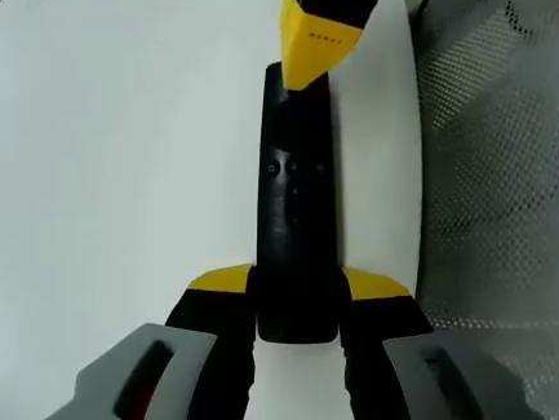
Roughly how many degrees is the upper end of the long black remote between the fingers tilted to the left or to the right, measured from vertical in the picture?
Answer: 1° to the right
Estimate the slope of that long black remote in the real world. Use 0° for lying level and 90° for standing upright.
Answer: 2°
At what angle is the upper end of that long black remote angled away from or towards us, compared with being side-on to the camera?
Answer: 10° away from us
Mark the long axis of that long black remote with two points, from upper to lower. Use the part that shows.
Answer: <299, 63> and <295, 343>
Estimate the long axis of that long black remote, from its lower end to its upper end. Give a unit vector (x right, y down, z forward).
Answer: (0.03, -0.99, 0.11)
